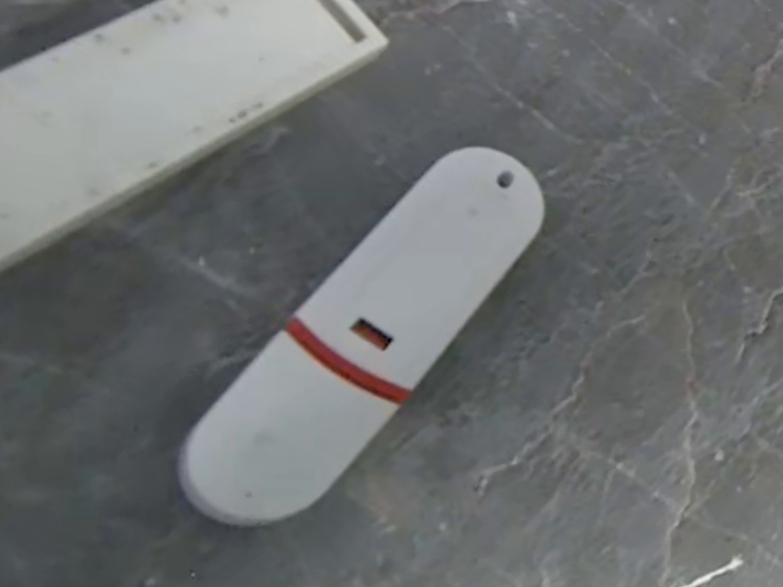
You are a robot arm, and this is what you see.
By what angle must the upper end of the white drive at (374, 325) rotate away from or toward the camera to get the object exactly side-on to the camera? turn it toward the camera by 19 degrees
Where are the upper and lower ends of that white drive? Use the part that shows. (516, 160) and (210, 516)
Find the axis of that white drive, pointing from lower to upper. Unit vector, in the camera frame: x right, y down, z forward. [0.56, -0.75, 0.35]
